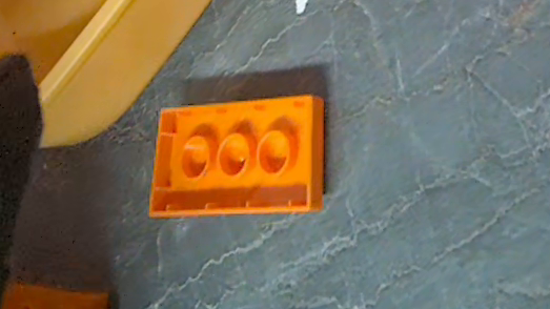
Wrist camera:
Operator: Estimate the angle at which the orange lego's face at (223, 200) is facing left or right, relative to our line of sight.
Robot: 33° left
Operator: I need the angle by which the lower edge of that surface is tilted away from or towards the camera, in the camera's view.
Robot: 1° towards the camera
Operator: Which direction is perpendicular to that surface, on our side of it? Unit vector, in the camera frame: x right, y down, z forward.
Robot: [-0.50, -0.03, -0.87]
